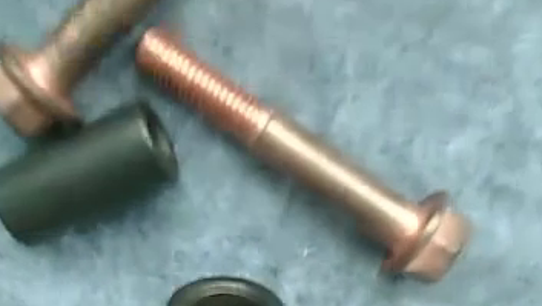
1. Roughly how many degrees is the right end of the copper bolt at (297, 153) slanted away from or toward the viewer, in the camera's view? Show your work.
Ends: right (453, 262); left (139, 42)
Axis, left to right (right, down, forward): [0.82, 0.57, -0.04]
Result: 0°
